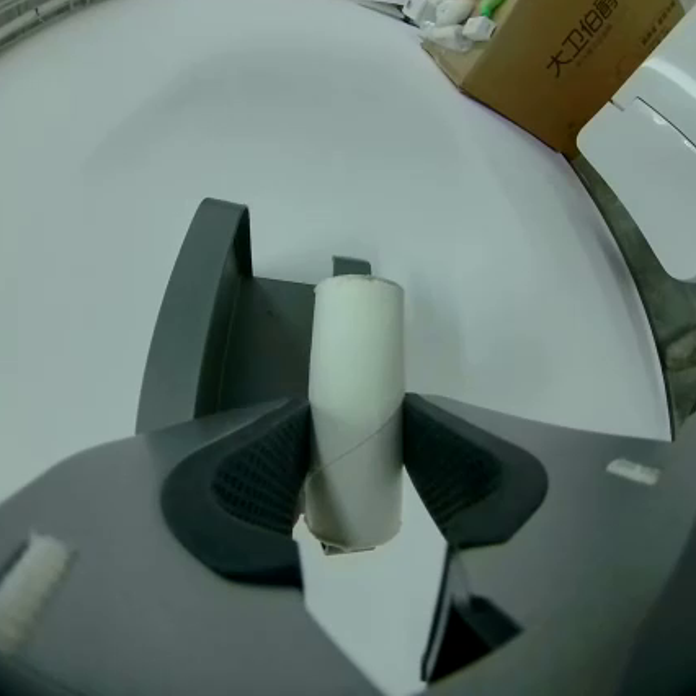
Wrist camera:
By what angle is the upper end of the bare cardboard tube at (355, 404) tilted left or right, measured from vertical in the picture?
0°
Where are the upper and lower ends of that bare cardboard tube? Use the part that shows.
(356, 275) and (355, 551)
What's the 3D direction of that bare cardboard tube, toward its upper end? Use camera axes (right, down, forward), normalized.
x=0.01, y=-1.00, z=0.00
